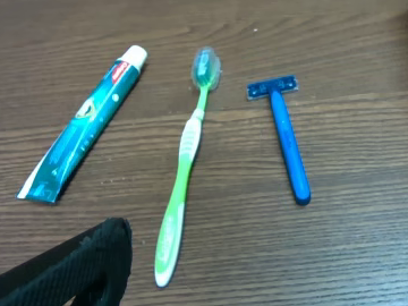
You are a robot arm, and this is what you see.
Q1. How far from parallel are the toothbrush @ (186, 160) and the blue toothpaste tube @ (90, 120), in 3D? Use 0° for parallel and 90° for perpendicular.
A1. 14 deg

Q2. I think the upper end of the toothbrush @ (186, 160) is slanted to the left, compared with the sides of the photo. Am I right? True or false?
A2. False

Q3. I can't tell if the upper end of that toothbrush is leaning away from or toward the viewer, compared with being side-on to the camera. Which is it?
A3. Away

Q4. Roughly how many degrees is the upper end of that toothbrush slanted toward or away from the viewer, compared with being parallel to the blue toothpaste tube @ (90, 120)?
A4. 9 deg away

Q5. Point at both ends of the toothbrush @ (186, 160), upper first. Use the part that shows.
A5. (212, 48) and (158, 287)

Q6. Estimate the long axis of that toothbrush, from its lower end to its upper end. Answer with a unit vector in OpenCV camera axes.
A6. (0.14, -0.82, 0.56)

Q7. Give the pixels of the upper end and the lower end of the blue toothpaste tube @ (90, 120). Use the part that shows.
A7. (142, 48) and (30, 203)

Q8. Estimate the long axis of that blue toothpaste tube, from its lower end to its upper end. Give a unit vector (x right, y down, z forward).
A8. (0.35, -0.83, 0.44)

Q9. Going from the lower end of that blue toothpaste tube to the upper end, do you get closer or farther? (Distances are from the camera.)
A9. Farther

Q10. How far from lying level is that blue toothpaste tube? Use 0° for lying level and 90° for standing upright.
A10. 3 deg

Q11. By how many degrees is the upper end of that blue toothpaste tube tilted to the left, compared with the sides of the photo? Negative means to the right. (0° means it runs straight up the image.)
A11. -36

